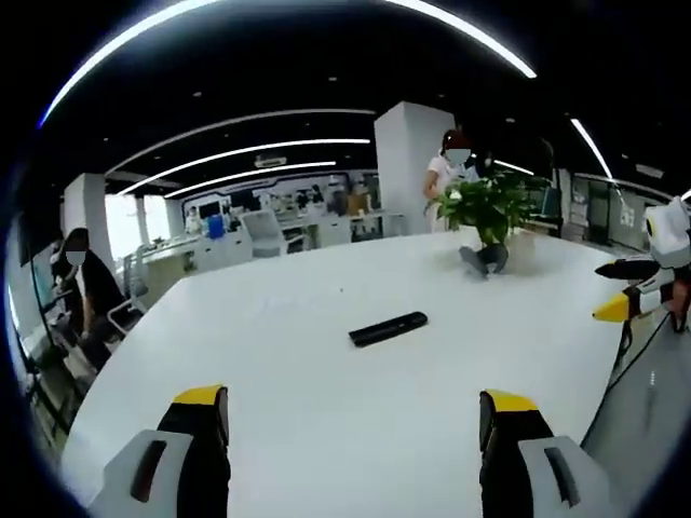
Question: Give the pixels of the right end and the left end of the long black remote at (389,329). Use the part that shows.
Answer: (426,316) and (351,341)

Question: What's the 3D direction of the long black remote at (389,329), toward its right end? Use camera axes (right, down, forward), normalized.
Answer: (0.94, -0.19, 0.30)

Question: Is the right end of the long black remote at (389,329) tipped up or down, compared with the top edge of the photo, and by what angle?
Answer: Up by 19 degrees

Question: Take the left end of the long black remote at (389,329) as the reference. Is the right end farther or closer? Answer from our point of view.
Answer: Farther

